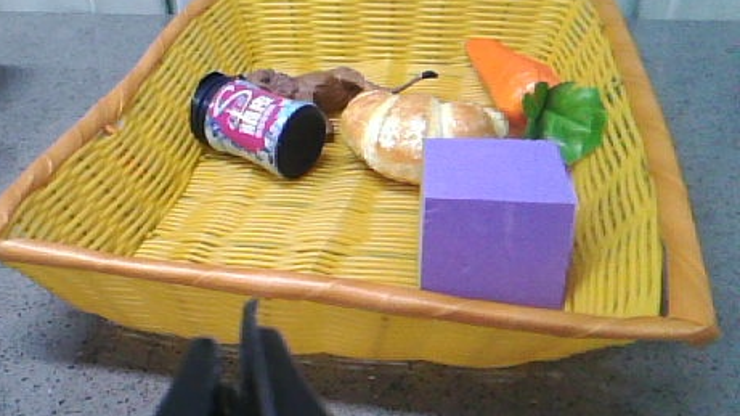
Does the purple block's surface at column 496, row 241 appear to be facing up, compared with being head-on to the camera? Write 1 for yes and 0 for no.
0

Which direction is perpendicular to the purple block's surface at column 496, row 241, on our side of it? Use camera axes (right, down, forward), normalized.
[-0.04, 0.46, -0.89]

